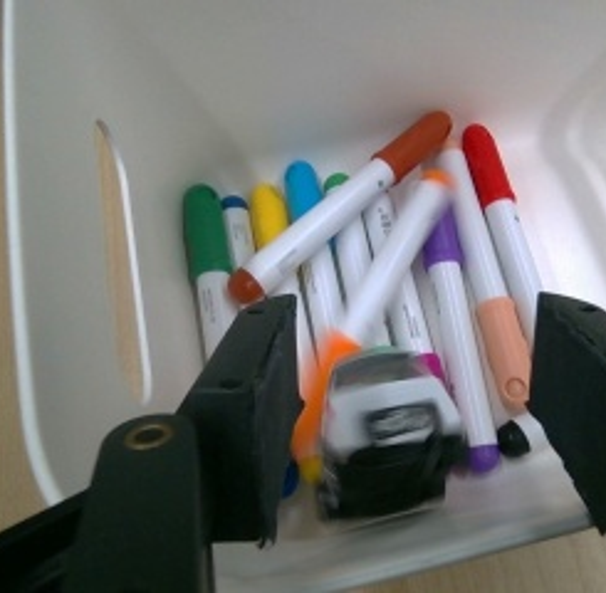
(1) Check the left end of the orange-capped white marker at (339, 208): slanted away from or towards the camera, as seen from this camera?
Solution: Towards the camera.
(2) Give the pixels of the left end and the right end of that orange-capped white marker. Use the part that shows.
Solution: (233, 297) and (448, 116)
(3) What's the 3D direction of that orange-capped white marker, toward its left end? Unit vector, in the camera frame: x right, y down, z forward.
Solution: (-0.74, 0.66, -0.16)
